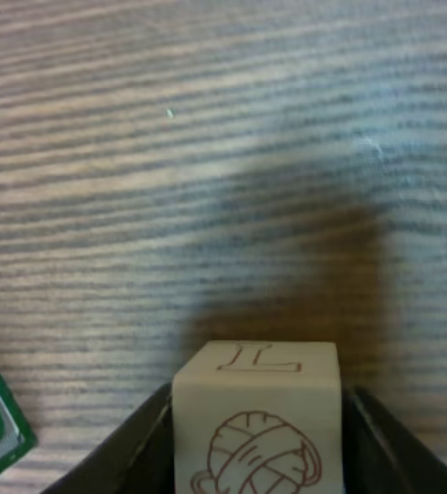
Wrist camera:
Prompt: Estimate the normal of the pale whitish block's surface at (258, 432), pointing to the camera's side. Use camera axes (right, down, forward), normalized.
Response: [-0.16, 0.00, -0.99]

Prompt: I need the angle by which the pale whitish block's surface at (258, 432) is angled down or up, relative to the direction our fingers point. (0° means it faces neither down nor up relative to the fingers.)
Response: up by 25 degrees

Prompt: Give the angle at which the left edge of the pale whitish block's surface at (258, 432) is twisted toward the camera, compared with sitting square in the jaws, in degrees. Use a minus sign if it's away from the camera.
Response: -4

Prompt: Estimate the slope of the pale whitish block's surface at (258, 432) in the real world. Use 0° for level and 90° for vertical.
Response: 4 degrees

